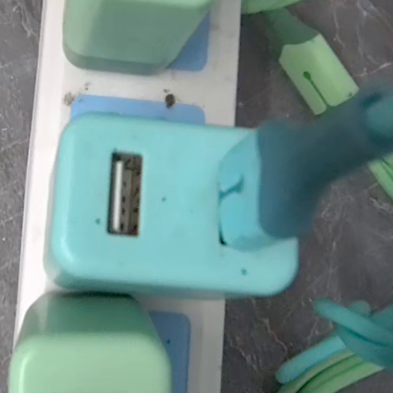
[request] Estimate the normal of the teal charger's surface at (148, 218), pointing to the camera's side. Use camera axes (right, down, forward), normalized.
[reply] (0.24, -0.12, -0.96)
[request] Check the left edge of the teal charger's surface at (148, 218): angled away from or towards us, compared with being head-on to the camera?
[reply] towards us
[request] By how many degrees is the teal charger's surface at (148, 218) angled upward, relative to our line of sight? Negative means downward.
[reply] 5
